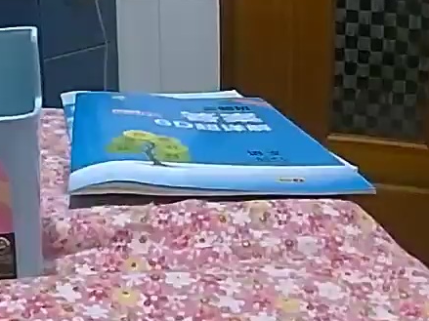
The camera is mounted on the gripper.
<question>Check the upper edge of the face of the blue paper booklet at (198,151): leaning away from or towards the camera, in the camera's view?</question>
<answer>away</answer>
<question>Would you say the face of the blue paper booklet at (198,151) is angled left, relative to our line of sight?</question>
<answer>no</answer>
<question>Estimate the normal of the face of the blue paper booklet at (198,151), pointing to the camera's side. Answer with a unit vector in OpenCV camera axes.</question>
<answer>x=0.10, y=-0.95, z=-0.28</answer>
